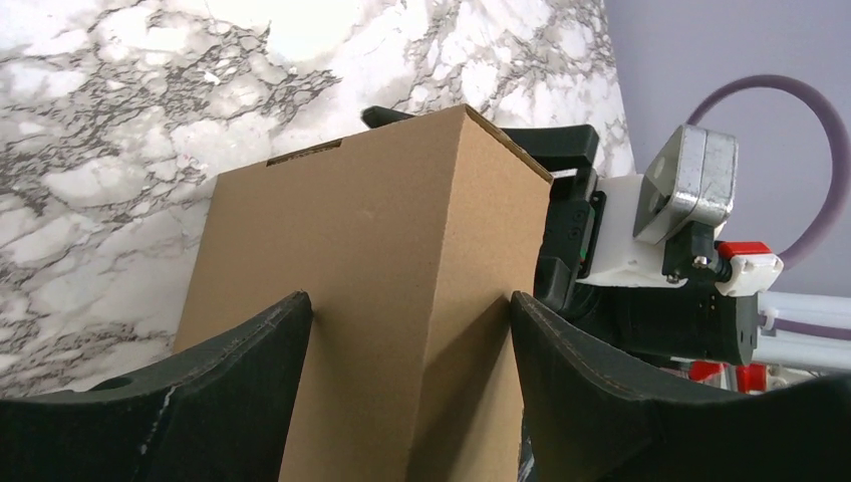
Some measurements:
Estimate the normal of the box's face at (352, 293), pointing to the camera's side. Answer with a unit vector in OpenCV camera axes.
x=-0.66, y=-0.24, z=-0.71
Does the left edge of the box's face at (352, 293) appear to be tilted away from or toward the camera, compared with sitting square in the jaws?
away
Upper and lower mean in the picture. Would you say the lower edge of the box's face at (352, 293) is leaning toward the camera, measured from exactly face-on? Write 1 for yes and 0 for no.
1
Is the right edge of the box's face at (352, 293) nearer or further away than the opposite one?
nearer
